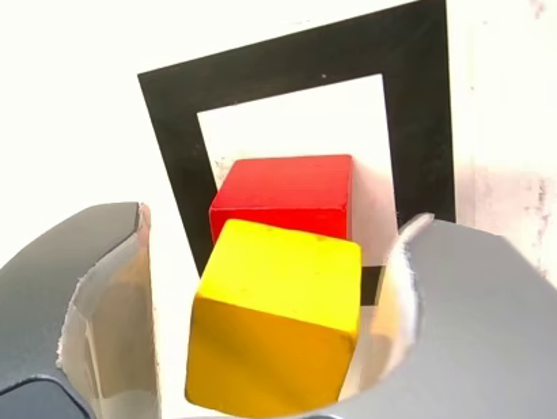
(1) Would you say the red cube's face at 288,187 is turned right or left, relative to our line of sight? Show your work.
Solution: Normal (right, down, forward): [-0.09, -0.89, -0.45]
Result: Left
